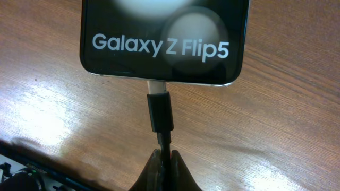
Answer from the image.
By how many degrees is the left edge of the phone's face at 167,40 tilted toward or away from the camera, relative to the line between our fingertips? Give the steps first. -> Normal (right, down, forward): [-0.09, 0.11, -0.99]
Line between the fingertips: [1.00, 0.01, 0.00]
Result: Away by 5°
